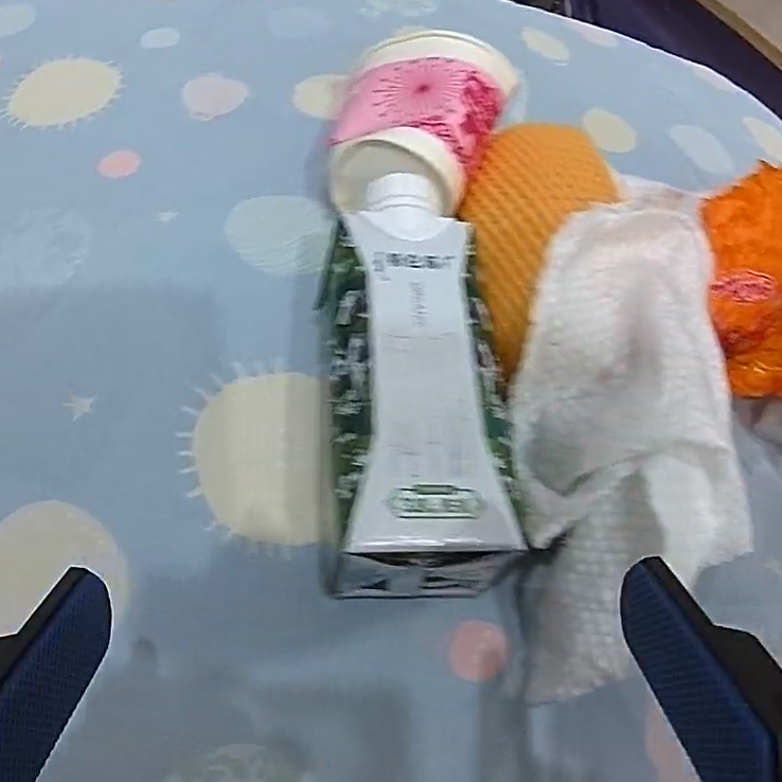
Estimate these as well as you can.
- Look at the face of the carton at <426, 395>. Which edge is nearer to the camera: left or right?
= left
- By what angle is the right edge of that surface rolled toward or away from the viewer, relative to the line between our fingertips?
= away by 5°
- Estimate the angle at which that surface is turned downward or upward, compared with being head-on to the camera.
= up by 32°
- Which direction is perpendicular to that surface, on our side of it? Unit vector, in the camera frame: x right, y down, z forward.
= [0.14, -0.52, -0.84]
